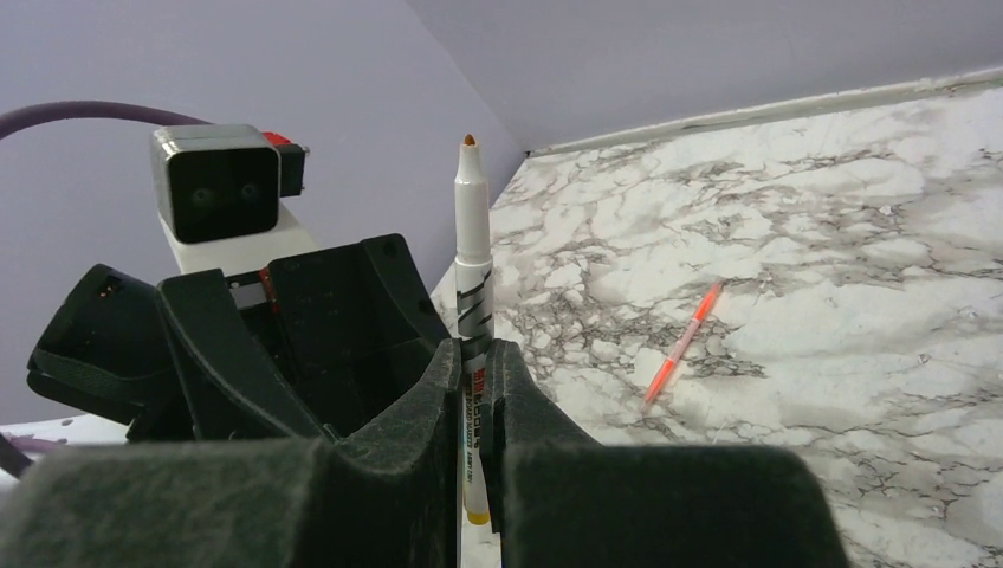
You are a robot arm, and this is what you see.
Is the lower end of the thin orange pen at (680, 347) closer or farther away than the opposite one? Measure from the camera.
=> Closer.
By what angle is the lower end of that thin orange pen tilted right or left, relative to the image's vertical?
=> Left by 32 deg.
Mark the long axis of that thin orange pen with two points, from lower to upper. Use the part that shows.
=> (641, 410) and (720, 282)
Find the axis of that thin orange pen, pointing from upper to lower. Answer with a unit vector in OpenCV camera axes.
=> (-0.58, 0.77, -0.26)
